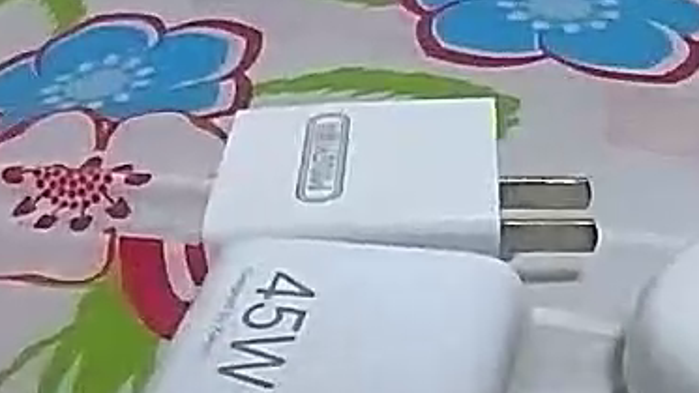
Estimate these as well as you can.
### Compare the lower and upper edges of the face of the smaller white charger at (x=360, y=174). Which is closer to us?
The lower edge

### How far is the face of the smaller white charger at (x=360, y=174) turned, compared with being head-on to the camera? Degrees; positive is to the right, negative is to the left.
-8

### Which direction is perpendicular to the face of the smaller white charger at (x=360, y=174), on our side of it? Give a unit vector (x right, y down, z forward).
(-0.09, -0.82, -0.57)

